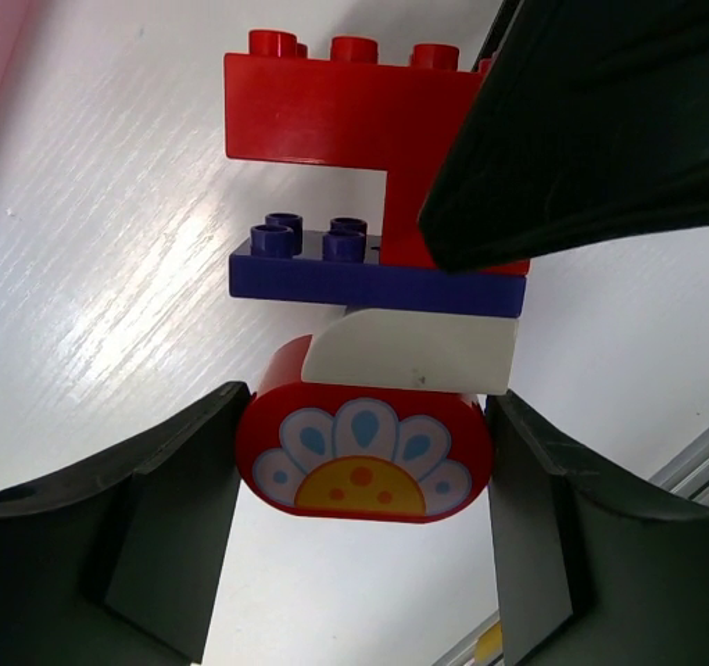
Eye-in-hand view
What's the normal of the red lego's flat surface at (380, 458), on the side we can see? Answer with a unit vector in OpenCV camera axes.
(-0.05, 0.36, -0.93)
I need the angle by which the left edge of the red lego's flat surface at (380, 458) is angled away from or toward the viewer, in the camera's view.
0 degrees.
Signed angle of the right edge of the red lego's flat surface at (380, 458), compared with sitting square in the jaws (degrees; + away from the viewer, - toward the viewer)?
0
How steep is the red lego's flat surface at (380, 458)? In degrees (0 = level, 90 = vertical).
7 degrees.
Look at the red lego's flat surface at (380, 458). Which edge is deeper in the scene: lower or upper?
Lower.
